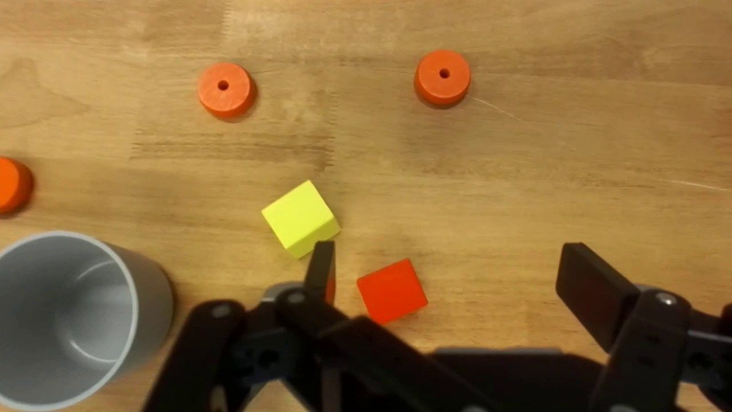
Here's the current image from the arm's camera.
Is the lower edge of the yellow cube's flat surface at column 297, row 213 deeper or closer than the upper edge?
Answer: closer
